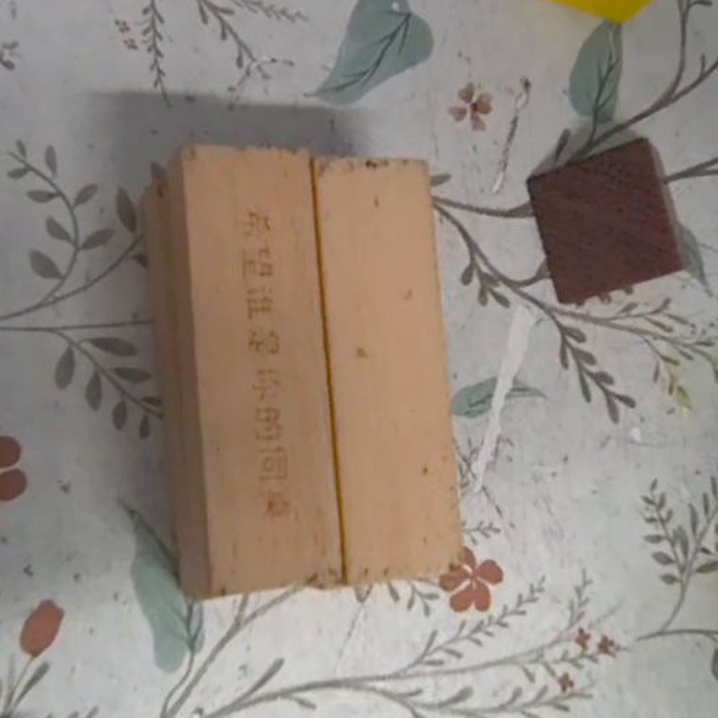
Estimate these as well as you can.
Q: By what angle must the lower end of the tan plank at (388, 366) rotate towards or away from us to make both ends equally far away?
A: turn it 6 deg away from us
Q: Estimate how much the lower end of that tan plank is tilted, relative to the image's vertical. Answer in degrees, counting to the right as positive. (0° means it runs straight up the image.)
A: 4
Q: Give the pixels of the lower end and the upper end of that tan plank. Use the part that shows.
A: (401, 579) and (375, 154)
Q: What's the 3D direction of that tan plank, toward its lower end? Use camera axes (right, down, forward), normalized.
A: x=0.06, y=0.99, z=-0.10
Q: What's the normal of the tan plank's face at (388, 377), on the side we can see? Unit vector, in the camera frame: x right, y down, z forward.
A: x=0.38, y=-0.12, z=-0.92
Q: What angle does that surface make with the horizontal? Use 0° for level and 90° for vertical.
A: 1 deg
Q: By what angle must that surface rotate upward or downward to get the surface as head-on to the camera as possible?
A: turn it 6 deg down
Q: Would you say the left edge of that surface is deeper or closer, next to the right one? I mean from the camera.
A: closer
